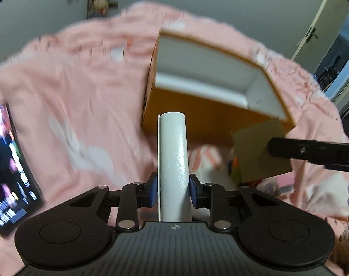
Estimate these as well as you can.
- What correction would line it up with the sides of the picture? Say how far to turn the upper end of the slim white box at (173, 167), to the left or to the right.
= turn it to the right by 2°
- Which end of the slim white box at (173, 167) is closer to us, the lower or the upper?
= the lower end
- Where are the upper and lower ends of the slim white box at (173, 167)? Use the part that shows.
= (171, 111) and (174, 223)
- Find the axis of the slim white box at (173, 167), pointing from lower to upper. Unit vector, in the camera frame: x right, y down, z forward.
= (-0.03, -0.89, 0.45)
